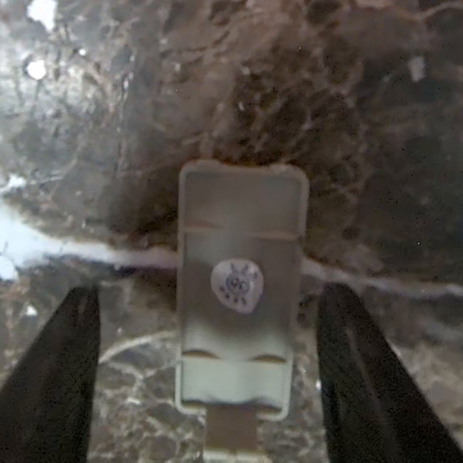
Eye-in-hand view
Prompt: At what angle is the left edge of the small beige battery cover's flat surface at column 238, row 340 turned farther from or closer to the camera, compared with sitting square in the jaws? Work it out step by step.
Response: Normal (right, down, forward): (-0.01, 0.56, -0.83)
Line between the fingertips: (1.00, -0.02, 0.06)
Result: 4° farther.

